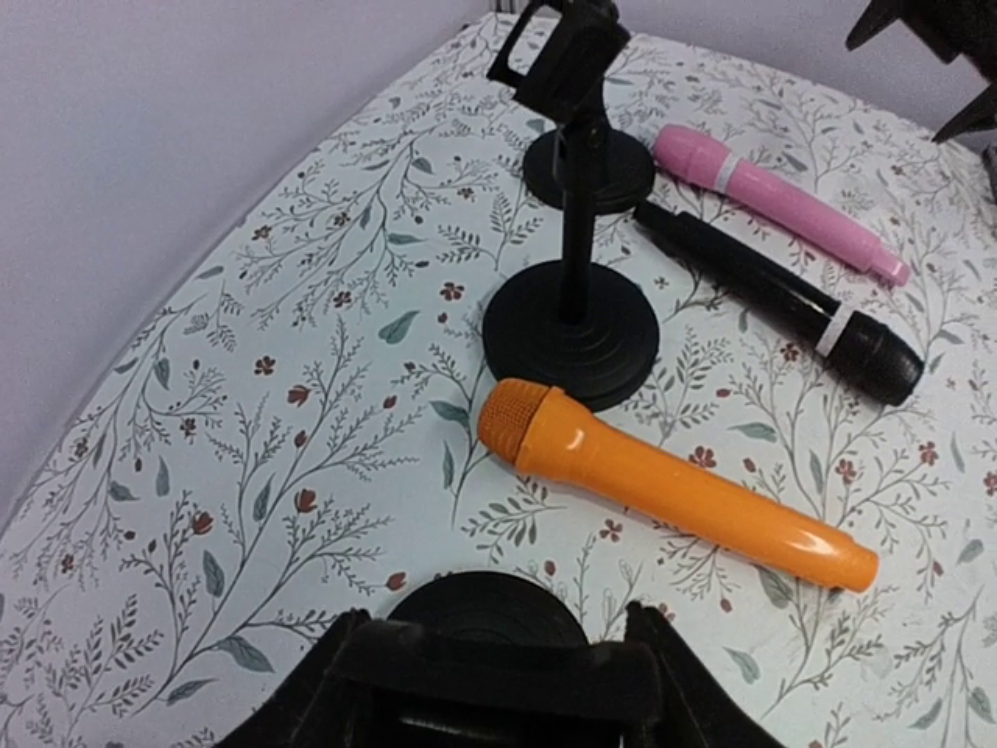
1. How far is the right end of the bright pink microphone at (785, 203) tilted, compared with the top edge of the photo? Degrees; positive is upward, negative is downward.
-29
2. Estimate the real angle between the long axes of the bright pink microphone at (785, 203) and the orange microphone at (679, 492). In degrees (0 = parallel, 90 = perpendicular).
10°
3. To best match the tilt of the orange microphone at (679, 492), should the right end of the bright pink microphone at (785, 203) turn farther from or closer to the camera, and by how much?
turn it 9° farther from the camera
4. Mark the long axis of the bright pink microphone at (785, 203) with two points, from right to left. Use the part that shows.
(908, 278) and (657, 139)
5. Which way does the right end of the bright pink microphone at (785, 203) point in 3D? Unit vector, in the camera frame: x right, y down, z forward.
(0.79, 0.52, -0.32)
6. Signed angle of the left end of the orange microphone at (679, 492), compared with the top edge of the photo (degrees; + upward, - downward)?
24
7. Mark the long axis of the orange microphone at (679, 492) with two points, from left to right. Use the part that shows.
(485, 403) and (875, 577)
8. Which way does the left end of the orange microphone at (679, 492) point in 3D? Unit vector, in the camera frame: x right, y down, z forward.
(-0.89, -0.40, 0.23)
